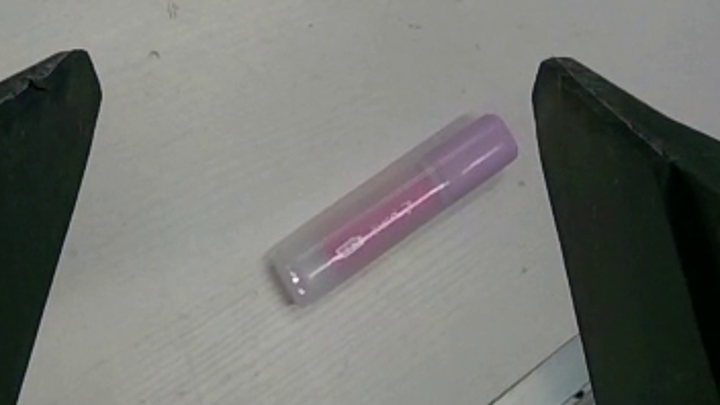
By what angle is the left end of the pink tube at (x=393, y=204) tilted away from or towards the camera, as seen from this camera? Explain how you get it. Ends: left (x=278, y=288); right (x=504, y=122)
Axis, right to left (right, down, forward): [-0.77, 0.54, -0.34]
Result: 22 degrees towards the camera.
